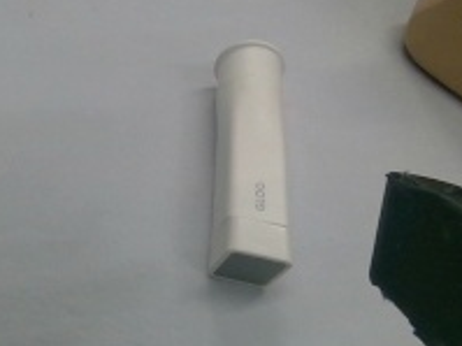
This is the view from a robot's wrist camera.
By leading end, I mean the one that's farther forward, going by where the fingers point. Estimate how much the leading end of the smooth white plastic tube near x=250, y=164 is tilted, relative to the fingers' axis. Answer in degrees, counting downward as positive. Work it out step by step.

Ends: upper x=248, y=42; lower x=251, y=283
Axis, lower to upper (right, down, forward): x=0.01, y=-0.81, z=0.59
Fingers: x=-0.22, y=-0.27, z=0.94
Result: -39

